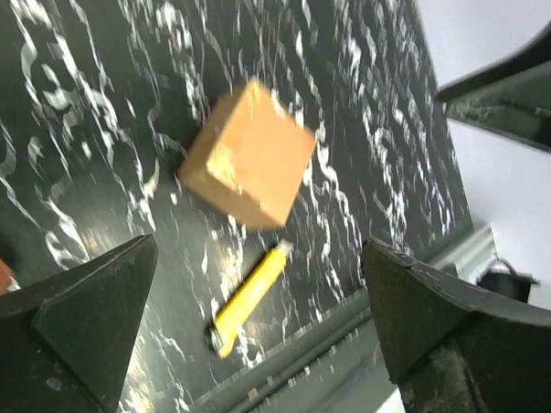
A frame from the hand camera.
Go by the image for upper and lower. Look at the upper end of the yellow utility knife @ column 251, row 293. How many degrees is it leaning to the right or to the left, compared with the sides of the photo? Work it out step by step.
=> Ends: upper column 288, row 241; lower column 210, row 348
Result: right by 36°
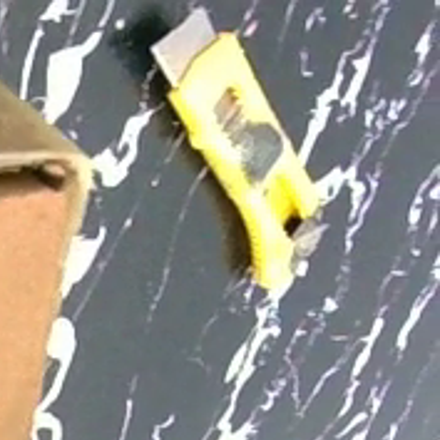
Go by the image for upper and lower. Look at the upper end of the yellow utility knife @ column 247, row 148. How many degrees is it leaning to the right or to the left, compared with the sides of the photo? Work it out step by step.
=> Ends: upper column 181, row 21; lower column 312, row 273
Result: left by 28°
